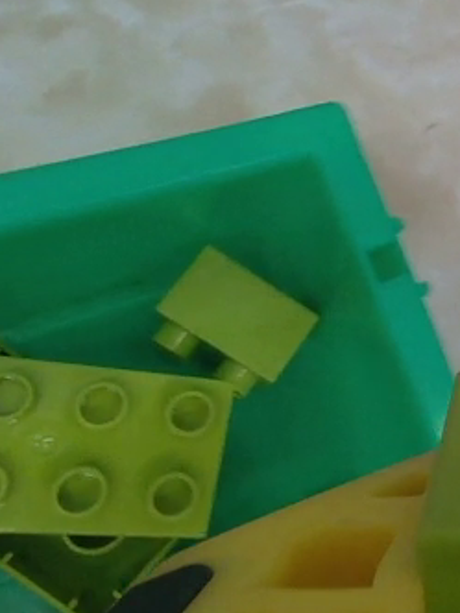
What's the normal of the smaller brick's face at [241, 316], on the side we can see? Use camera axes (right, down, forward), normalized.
[0.05, -0.09, -0.99]
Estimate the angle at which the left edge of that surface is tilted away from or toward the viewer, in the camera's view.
toward the viewer by 4°
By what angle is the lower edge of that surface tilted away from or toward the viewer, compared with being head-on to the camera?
toward the viewer by 4°
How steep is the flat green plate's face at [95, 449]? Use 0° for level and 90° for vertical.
4°
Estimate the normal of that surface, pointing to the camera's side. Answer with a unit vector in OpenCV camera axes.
[0.11, -0.18, -0.98]
